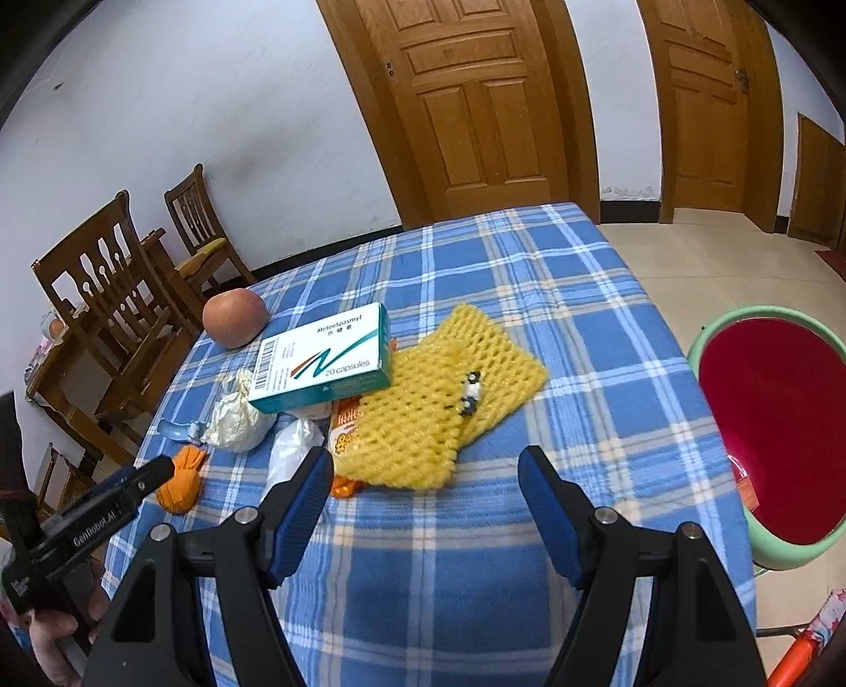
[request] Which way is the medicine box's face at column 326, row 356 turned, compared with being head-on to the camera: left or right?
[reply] left
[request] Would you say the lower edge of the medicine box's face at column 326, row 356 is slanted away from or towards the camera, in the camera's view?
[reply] towards
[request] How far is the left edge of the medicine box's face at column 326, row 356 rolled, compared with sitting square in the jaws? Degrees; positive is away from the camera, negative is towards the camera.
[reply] 16
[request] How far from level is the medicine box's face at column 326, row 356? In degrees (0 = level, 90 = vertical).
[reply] 7 degrees
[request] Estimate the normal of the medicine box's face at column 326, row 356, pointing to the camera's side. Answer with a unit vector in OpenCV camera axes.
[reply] [-0.28, -0.59, -0.76]
